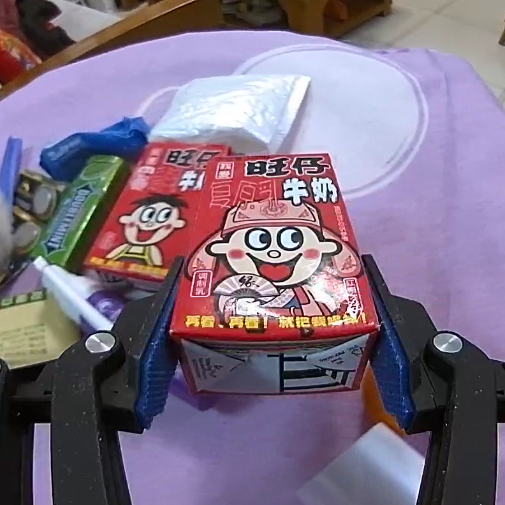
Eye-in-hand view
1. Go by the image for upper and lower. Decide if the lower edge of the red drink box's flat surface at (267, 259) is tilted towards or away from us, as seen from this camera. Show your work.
Normal (right, down, forward): x=-0.01, y=-0.72, z=-0.70
Result: Towards us.
